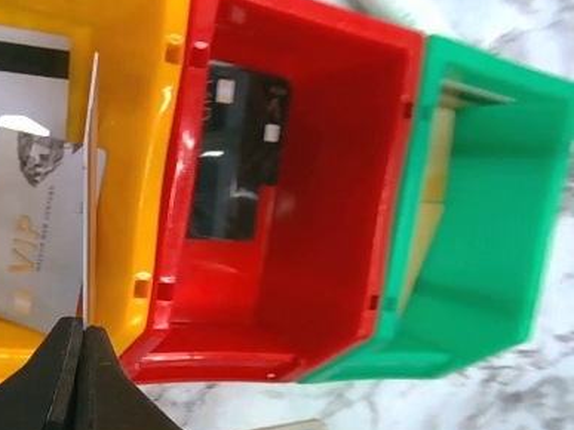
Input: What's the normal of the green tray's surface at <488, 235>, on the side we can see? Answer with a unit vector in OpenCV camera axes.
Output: x=-0.73, y=-0.05, z=-0.69
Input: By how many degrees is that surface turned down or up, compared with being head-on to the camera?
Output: up by 2 degrees
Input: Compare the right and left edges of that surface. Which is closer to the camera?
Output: the right edge
